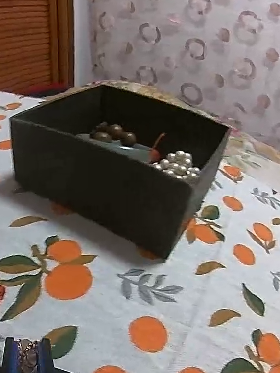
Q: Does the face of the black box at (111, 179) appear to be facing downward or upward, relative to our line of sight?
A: down
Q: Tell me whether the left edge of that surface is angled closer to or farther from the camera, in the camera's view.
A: farther
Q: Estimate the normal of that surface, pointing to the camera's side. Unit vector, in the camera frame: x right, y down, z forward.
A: (-0.44, 0.44, -0.78)
